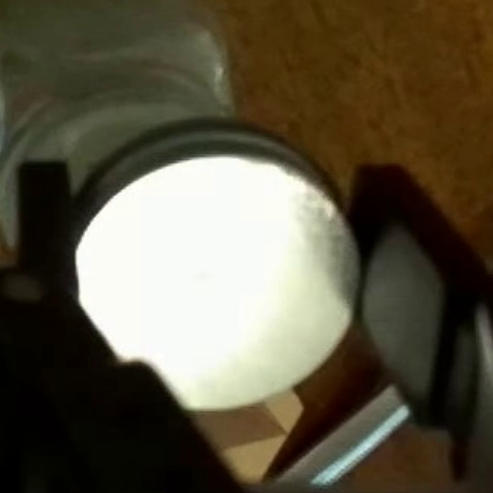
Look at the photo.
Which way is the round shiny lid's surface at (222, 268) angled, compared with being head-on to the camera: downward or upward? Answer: down
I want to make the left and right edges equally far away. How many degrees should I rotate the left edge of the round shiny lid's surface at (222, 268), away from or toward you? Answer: turn it 14 degrees away from me
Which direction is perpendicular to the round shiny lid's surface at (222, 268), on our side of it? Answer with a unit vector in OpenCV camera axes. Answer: x=0.24, y=0.38, z=-0.89
